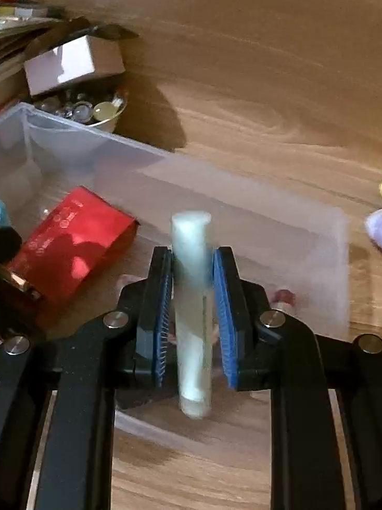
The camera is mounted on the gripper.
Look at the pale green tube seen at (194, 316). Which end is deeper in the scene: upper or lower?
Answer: Lower
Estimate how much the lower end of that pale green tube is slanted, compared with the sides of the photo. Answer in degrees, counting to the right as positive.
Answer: 2
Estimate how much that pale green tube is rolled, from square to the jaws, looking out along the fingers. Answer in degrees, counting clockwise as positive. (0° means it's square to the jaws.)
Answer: -2
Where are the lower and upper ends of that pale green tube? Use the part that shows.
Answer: (198, 419) and (191, 211)
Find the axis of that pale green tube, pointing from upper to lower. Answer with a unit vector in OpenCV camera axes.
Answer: [0.03, 0.93, 0.38]
